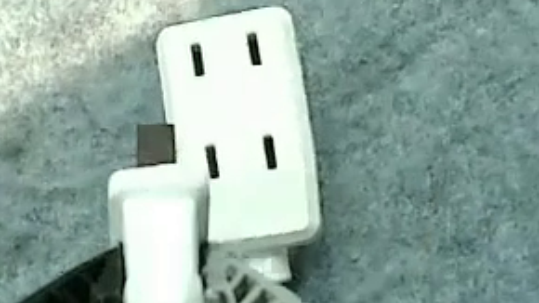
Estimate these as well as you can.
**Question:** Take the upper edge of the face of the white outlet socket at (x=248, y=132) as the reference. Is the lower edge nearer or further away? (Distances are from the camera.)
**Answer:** nearer

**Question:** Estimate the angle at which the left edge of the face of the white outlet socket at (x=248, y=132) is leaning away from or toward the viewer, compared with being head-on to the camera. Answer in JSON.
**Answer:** {"direction": "away", "degrees": 6}

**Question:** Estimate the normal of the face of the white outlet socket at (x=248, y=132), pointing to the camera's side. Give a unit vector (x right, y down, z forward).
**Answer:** x=-0.07, y=-0.14, z=-0.99

